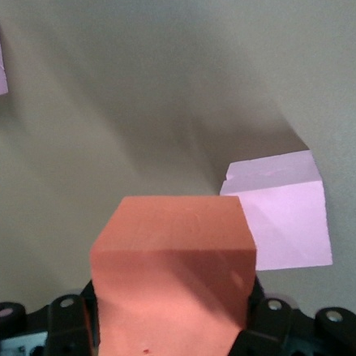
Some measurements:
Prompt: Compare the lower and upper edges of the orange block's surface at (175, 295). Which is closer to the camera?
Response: Upper.

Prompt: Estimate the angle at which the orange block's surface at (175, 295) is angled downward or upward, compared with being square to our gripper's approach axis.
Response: 5 degrees down.

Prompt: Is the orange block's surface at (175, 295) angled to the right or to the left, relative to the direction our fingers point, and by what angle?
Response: 1 degree left.

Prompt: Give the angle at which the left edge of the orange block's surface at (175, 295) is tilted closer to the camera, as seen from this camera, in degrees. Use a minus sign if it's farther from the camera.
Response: -5

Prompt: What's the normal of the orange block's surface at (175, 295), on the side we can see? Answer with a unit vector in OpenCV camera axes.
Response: (-0.08, 0.22, -0.97)

